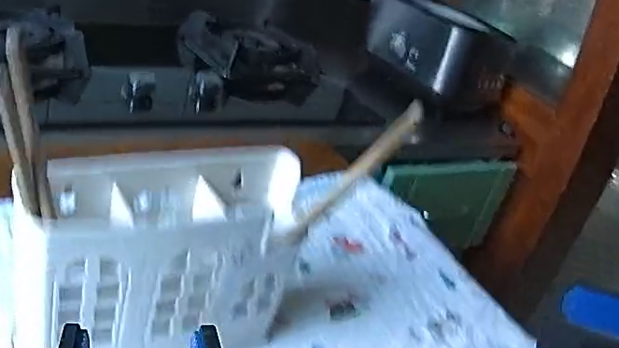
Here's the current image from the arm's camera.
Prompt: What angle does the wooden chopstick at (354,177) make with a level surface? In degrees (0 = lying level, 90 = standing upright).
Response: 64°.

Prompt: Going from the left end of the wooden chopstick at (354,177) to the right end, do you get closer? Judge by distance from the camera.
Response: Yes.

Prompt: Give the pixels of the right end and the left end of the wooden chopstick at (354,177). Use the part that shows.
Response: (425,108) and (282,243)

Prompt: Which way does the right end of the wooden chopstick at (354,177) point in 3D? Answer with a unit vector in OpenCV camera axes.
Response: [0.56, -0.56, -0.61]

